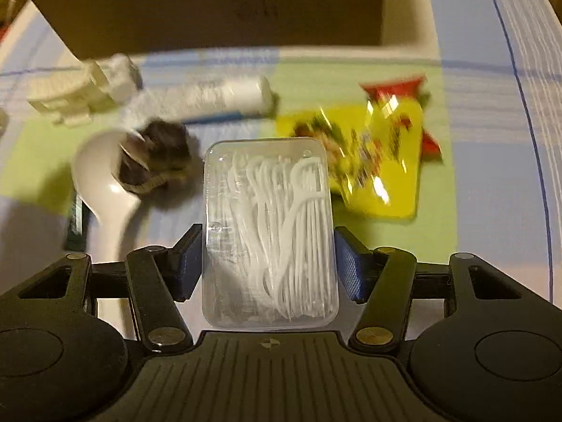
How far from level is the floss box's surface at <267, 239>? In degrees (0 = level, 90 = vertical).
8 degrees.
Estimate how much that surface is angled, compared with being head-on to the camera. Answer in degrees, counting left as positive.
3
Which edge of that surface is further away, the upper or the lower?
The upper edge.
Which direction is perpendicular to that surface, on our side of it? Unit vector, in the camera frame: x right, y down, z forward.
x=-0.02, y=-0.28, z=-0.96
